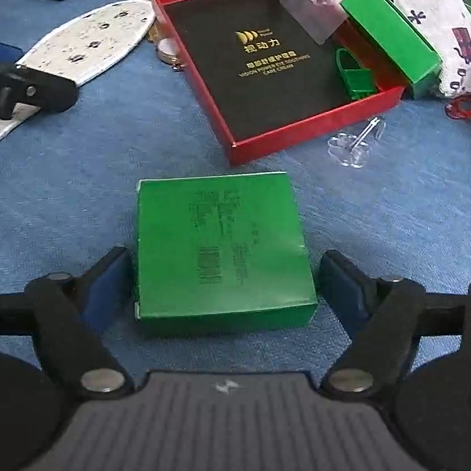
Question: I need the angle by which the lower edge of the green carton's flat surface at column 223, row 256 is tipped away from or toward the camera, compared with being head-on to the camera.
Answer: 28 degrees toward

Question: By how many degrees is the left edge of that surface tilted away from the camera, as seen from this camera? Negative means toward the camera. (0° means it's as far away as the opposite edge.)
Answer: -2

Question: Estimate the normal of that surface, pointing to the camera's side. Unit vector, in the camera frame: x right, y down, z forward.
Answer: (0.06, -0.51, -0.86)

